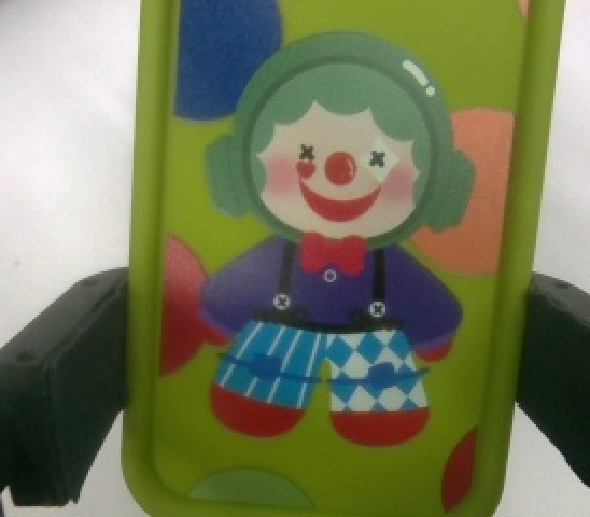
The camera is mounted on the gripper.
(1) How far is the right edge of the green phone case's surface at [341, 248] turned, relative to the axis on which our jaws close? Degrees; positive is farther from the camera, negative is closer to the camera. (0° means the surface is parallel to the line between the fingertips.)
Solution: -3
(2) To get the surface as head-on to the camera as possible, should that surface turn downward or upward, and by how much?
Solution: turn it 4 degrees up
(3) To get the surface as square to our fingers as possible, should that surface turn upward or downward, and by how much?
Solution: turn it 13 degrees down
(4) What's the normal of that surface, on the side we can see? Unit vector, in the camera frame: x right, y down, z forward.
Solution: x=0.00, y=0.09, z=-1.00
